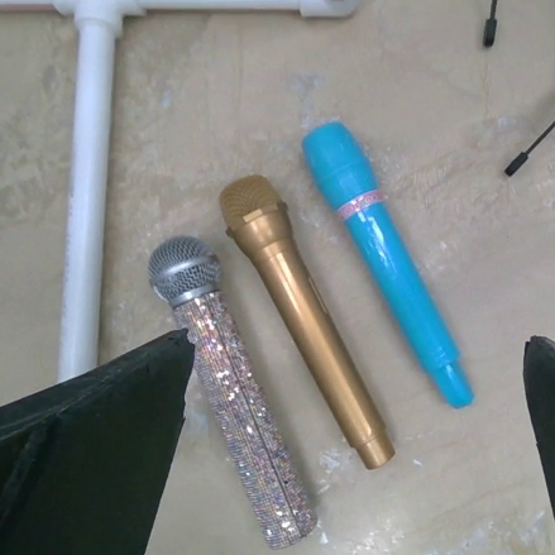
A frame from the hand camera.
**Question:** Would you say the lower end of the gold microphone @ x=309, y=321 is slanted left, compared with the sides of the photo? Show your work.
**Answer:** Ends: lower x=383, y=464; upper x=237, y=180
Result: no

